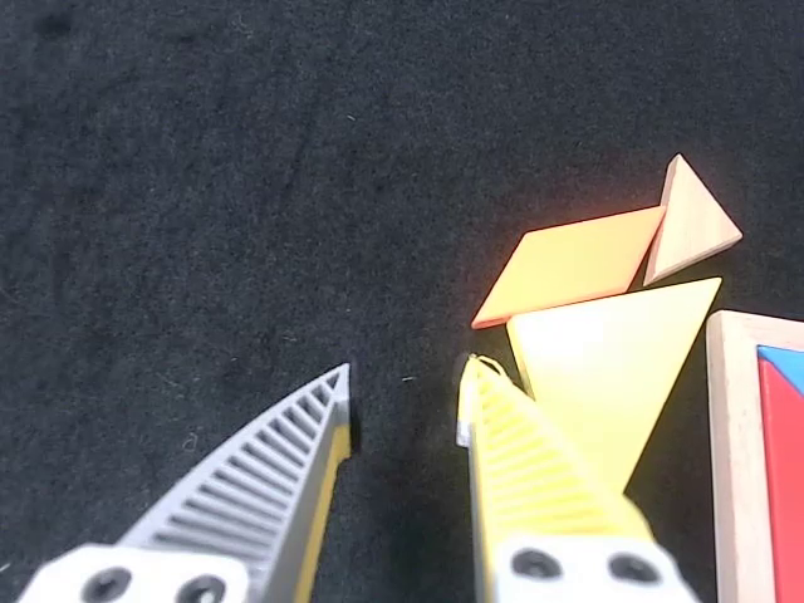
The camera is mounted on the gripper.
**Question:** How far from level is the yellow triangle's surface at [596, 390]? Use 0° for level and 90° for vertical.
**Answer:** 1 degree

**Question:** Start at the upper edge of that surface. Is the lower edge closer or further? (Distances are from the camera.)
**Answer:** closer

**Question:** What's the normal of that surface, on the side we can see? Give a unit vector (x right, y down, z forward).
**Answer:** (0.07, -0.34, -0.94)

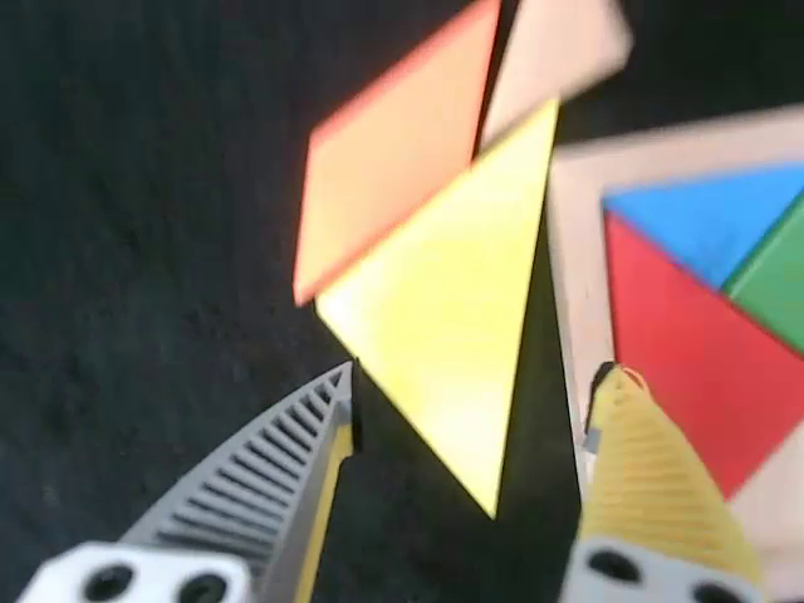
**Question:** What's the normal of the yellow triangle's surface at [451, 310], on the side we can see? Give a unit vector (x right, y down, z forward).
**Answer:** (-0.01, 0.20, -0.98)

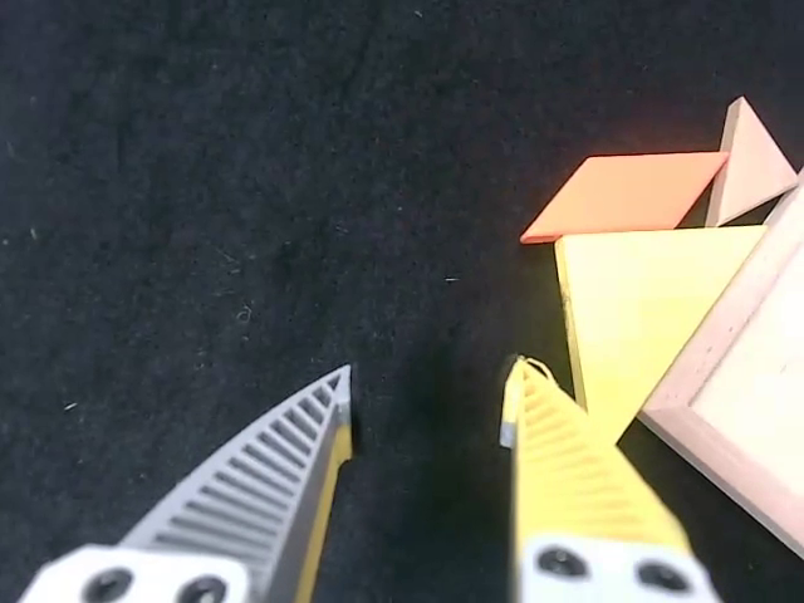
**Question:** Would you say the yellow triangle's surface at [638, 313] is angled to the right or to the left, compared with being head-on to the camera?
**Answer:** to the right

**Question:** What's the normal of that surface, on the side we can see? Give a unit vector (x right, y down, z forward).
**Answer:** (0.10, -0.17, -0.98)

